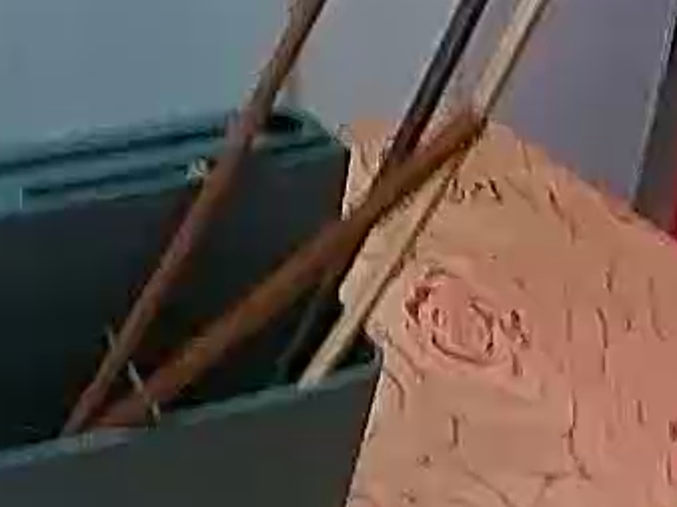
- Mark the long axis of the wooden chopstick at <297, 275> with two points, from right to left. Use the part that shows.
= <479, 112> and <108, 430>
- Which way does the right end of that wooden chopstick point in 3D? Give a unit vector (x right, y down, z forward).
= [0.72, -0.60, -0.34]
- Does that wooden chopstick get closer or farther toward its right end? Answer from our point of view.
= closer
